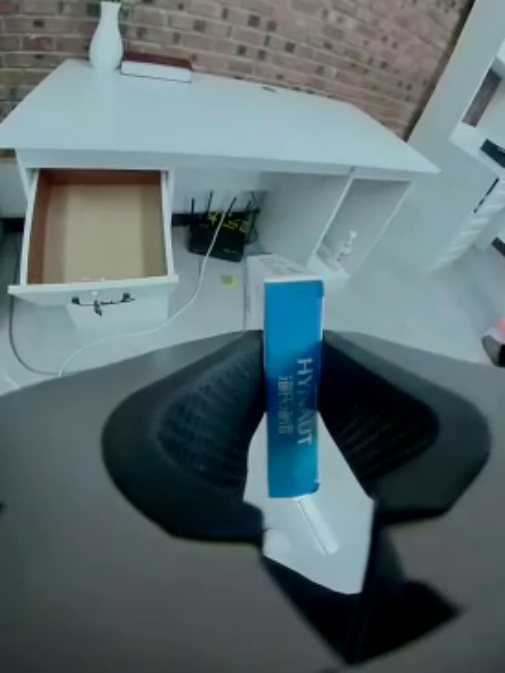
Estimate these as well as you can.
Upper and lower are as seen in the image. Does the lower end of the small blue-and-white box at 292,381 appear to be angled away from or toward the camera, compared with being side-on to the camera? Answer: away from the camera
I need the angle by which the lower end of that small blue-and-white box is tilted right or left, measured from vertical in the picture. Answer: 0°
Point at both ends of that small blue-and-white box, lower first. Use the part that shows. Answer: 293,499 and 291,275
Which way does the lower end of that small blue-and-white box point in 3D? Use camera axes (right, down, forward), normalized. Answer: x=0.01, y=0.96, z=0.27
